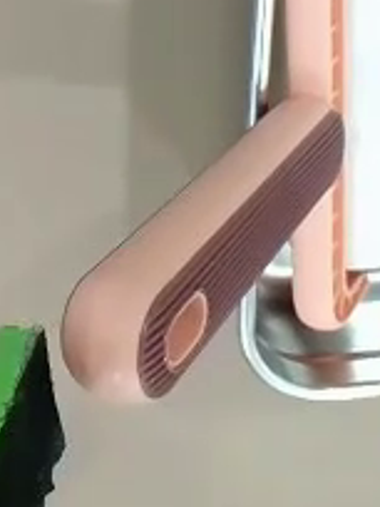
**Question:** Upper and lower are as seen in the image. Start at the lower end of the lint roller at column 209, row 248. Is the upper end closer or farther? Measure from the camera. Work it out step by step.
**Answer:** Ends: upper column 336, row 111; lower column 81, row 384
Axis, lower to upper (right, down, forward): [0.45, -0.47, 0.76]
Result: Farther.

